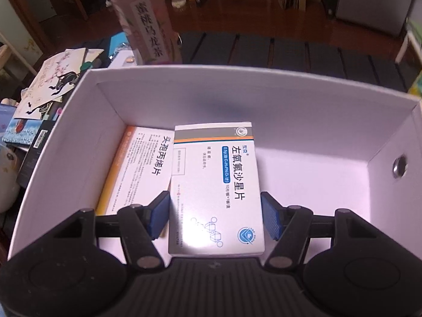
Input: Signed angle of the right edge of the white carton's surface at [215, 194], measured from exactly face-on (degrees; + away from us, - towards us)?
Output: -3
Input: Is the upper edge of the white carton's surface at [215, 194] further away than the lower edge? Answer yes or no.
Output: Yes.
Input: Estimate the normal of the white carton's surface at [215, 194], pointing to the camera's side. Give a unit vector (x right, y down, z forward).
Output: (-0.07, -0.45, -0.89)
